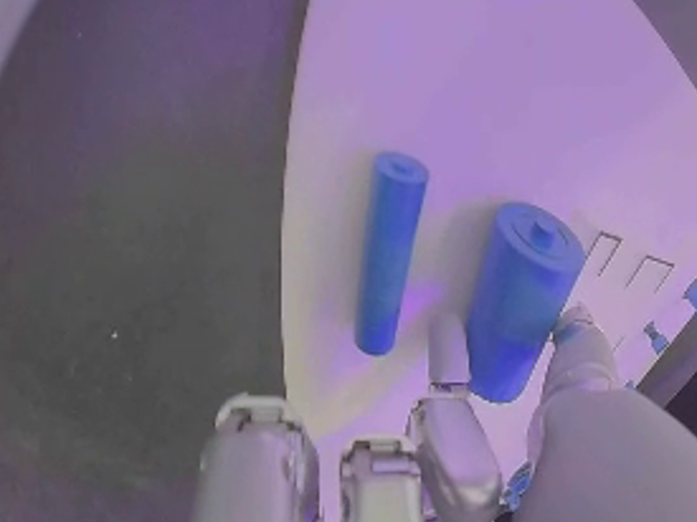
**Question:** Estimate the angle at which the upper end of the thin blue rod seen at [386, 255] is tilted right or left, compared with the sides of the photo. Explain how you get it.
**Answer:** Ends: upper [402, 154]; lower [375, 356]
Result: 8 deg right

